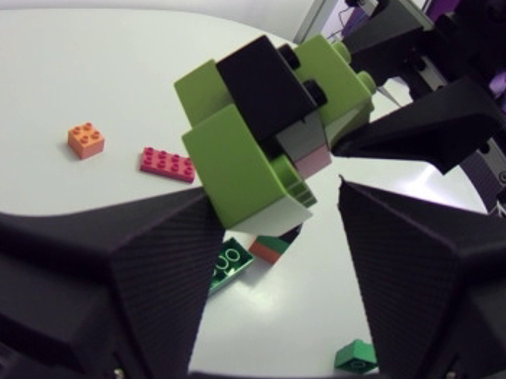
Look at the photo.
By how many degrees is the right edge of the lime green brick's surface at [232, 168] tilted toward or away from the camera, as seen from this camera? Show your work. Normal (right, down, forward): x=-0.35, y=0.05, z=-0.93
Result: Toward the camera by 24 degrees
